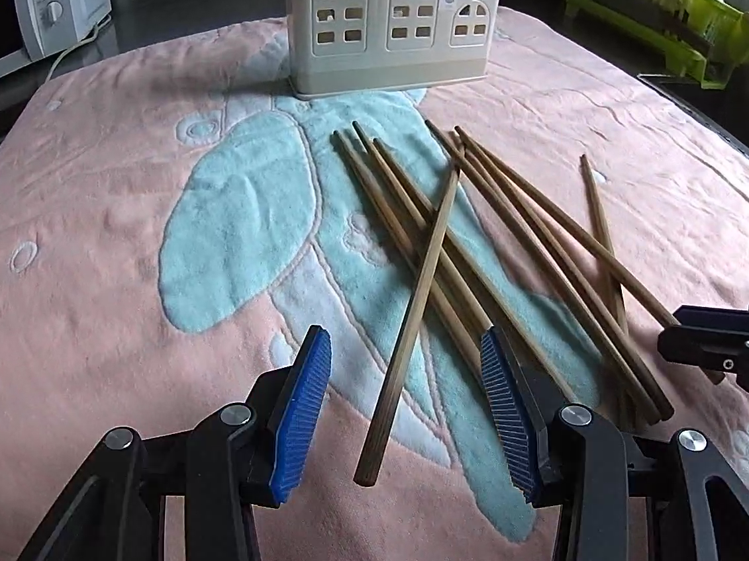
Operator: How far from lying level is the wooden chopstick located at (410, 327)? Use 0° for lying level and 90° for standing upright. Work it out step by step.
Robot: Ends: upper (457, 166); lower (361, 485)
Axis, lower to upper (right, down, forward): x=0.29, y=-0.70, z=0.66
Up: x=0.03, y=-0.62, z=-0.79
Result: 4 degrees
